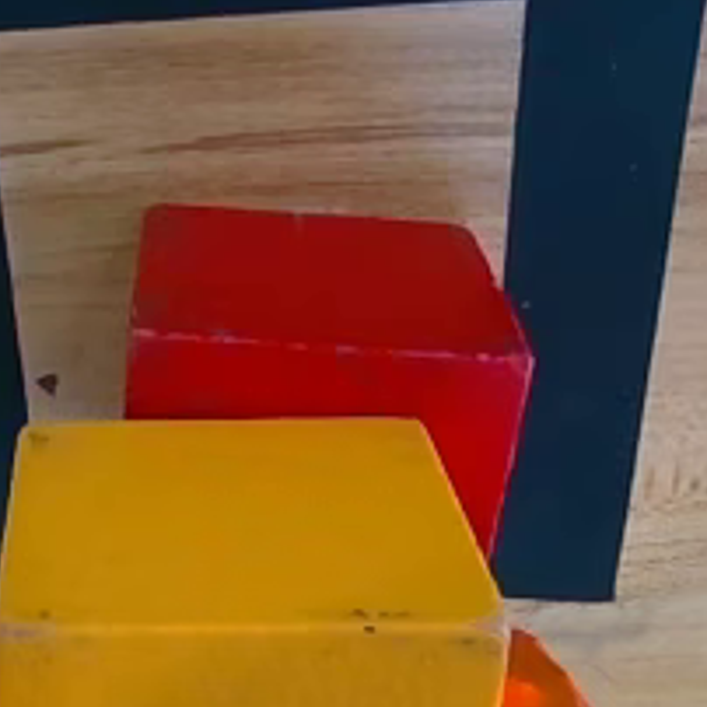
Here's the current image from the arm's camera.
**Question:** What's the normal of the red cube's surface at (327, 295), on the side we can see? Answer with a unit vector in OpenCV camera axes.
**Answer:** [0.11, -0.91, -0.41]

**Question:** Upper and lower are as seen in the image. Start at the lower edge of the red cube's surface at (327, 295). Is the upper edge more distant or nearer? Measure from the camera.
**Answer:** More distant.

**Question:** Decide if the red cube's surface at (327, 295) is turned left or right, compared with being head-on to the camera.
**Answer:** Right.

